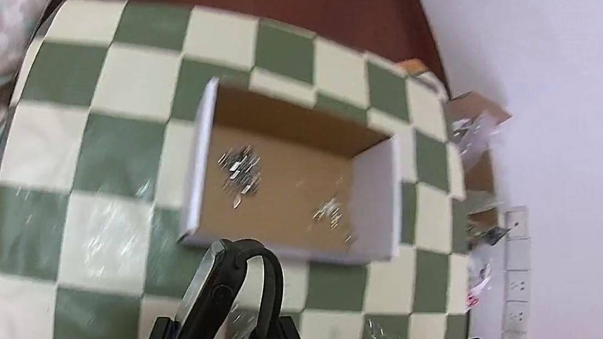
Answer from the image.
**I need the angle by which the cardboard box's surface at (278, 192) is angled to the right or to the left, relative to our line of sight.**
24 degrees right

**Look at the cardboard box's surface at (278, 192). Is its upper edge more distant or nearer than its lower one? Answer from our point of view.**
More distant

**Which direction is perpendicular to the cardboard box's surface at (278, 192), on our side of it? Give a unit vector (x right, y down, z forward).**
[0.46, -0.28, -0.84]

